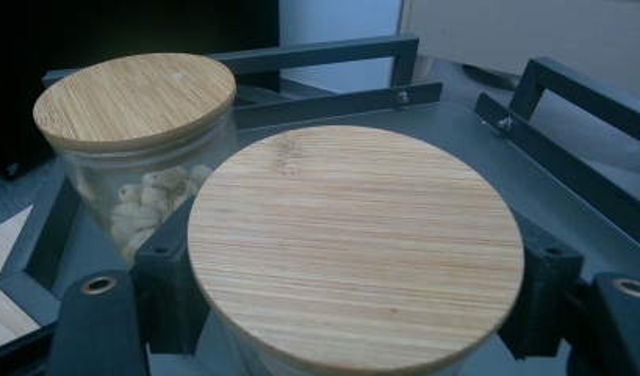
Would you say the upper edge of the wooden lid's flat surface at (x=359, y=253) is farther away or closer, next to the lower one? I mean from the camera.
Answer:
Farther away
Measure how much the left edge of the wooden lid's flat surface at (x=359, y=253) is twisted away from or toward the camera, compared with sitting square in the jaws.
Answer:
1° away
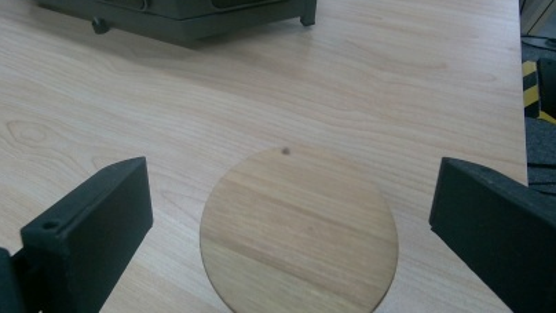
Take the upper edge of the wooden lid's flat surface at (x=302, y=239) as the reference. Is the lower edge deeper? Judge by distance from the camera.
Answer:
No
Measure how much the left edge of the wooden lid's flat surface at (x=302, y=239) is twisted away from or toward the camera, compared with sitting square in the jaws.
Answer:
2° away
